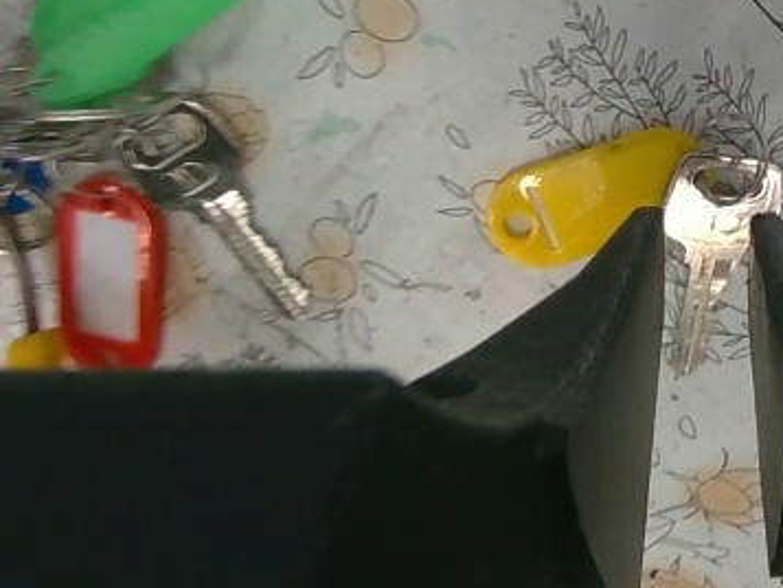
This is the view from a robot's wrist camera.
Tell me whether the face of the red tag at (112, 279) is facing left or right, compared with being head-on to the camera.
left

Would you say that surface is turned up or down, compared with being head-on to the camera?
down

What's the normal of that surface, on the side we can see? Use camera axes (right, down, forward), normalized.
(-0.36, 0.43, -0.83)

